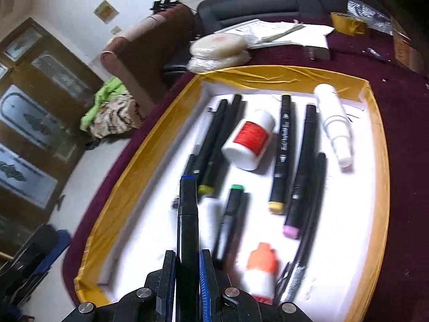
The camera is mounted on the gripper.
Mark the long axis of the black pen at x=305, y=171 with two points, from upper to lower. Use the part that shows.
x=312, y=104 and x=288, y=237
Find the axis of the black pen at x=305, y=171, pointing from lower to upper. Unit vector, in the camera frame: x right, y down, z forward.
x=0.37, y=-0.81, z=0.45
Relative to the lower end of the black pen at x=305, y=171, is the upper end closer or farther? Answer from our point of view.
Farther
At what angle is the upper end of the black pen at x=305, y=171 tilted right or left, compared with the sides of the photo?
10° right
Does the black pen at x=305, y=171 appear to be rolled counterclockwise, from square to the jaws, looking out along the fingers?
No
